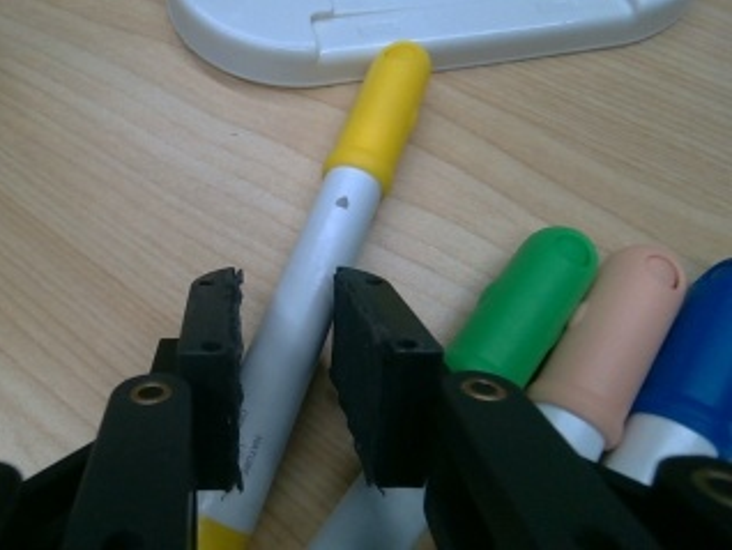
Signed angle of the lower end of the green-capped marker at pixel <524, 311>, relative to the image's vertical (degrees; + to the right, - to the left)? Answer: -37
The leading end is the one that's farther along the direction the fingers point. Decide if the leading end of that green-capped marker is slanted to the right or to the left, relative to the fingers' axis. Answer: Right
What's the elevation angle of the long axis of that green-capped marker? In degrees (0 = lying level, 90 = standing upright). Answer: 2 deg
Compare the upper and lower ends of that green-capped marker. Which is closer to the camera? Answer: Lower
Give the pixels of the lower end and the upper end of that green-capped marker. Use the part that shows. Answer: <470, 382> and <581, 234>
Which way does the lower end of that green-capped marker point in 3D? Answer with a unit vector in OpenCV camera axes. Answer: (-0.60, 0.70, -0.40)
